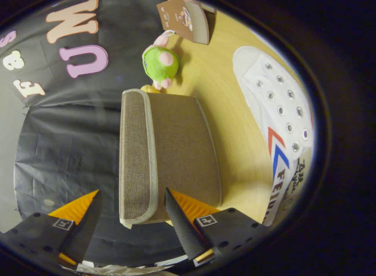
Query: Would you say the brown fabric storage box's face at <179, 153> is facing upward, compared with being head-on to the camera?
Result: yes
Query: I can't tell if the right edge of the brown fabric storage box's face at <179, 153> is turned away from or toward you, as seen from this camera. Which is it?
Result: away
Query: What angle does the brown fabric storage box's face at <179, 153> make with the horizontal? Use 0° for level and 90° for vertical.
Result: 85°
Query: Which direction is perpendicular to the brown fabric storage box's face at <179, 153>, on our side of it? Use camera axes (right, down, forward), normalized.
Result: [0.53, -0.42, -0.74]
